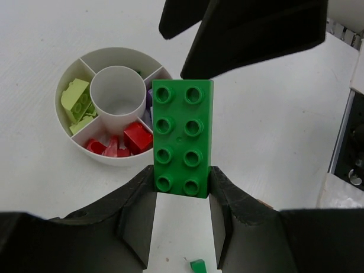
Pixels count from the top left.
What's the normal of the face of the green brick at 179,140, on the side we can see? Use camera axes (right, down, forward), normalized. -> x=-0.21, y=0.13, z=-0.97
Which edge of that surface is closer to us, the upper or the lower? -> upper
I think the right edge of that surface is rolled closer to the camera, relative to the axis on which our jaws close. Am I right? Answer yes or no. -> yes
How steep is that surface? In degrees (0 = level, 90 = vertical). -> 32°
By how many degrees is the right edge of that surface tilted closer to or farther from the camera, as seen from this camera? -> 13° closer
